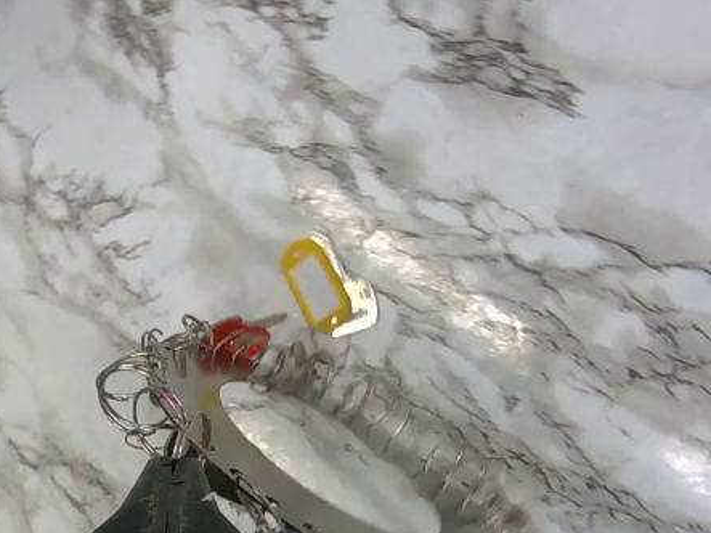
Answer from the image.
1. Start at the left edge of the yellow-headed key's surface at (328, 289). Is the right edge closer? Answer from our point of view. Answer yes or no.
Yes
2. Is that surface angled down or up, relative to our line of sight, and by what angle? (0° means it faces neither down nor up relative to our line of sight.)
Up by 13°
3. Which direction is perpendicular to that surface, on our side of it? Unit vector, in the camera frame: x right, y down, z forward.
x=-0.27, y=-0.25, z=-0.93
